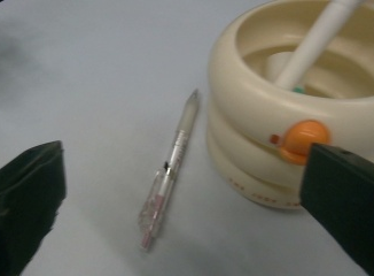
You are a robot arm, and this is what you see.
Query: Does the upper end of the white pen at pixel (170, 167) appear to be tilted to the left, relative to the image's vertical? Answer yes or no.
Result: no
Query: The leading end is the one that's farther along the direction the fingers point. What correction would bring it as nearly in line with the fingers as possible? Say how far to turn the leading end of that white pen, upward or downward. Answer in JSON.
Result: {"turn": "down", "degrees": 40}
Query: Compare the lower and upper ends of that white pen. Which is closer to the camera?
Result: lower
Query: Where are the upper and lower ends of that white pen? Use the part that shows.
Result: (198, 90) and (140, 247)
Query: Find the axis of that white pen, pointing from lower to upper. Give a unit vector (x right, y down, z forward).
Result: (0.28, -0.79, 0.54)
